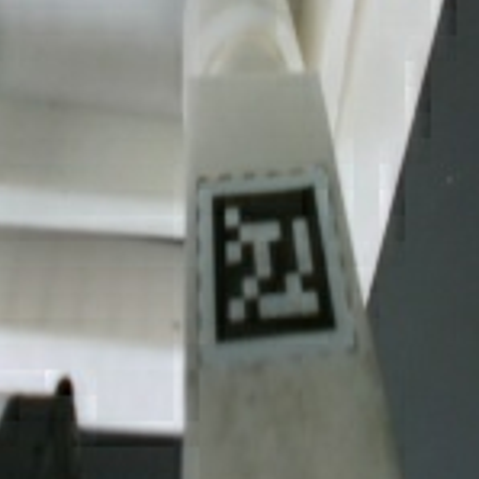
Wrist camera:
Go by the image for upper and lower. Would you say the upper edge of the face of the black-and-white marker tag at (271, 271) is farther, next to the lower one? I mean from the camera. yes
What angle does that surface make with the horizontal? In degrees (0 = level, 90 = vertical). 82°
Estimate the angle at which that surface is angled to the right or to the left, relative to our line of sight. 3° to the right
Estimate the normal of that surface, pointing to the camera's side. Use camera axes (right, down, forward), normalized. (0.00, -0.70, -0.72)
